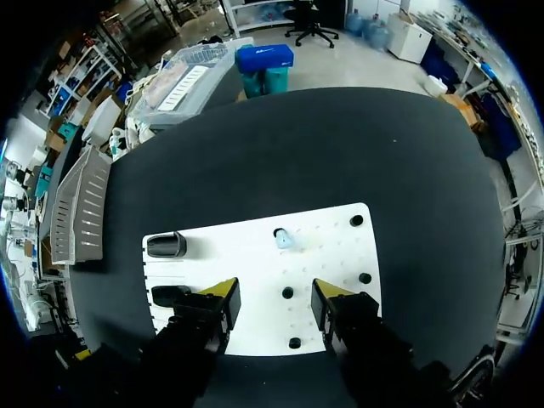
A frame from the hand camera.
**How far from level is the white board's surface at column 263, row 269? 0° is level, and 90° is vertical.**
0°

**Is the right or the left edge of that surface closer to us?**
The right edge

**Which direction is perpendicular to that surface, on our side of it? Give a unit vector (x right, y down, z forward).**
(-0.15, -0.26, -0.95)

